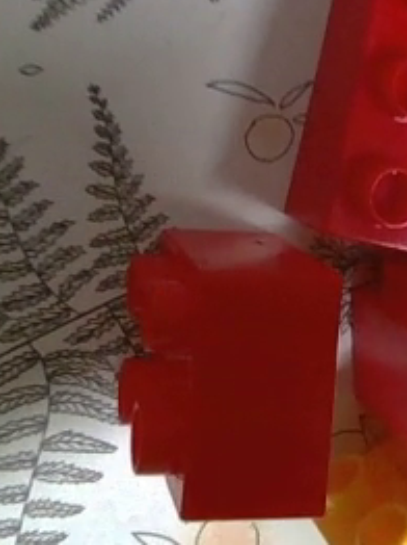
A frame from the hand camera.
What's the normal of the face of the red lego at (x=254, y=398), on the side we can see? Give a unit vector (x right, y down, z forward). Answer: (0.17, 0.22, -0.96)
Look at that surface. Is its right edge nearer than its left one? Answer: no
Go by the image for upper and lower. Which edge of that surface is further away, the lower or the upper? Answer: the lower edge
